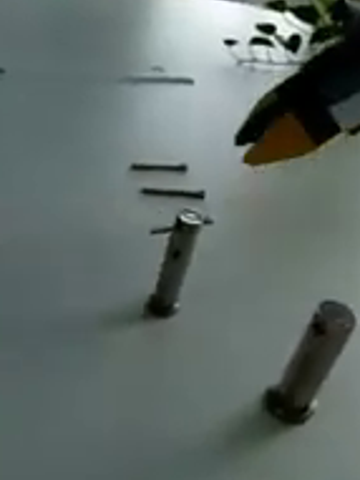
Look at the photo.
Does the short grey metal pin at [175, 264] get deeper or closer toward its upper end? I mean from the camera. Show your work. Ends: upper [192, 209]; lower [158, 318]
Axis, lower to upper (right, down, forward): (0.25, -0.79, -0.57)
Result: Closer
